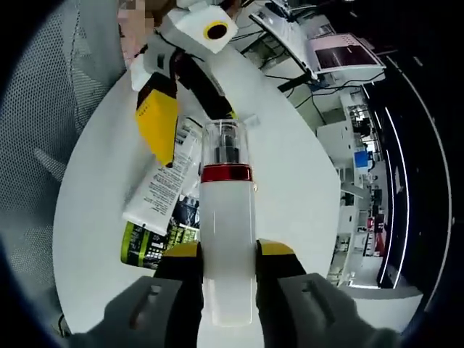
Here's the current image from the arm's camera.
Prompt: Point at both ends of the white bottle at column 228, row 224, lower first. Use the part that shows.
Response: column 233, row 326 and column 225, row 119

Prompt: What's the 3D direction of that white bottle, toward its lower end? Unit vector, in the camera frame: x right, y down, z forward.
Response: (0.04, 0.99, -0.15)

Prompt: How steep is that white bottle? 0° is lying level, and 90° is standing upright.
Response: 2 deg

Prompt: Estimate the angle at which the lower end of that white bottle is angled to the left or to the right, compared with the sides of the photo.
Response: 2 deg to the right

